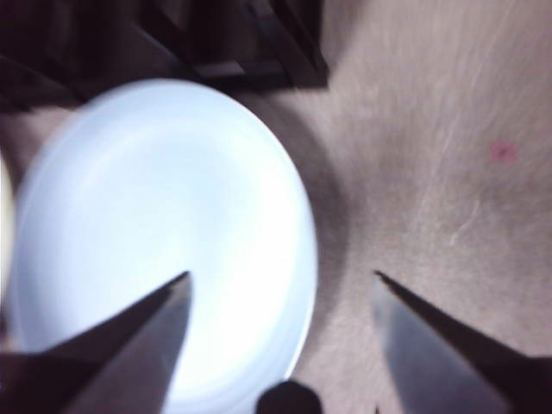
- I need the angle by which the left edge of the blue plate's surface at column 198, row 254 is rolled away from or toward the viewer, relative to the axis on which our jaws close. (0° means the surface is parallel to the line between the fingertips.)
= Away by 22°
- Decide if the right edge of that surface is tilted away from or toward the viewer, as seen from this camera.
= Toward
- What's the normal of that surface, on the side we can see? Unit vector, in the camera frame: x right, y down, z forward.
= x=-0.38, y=-0.10, z=-0.92
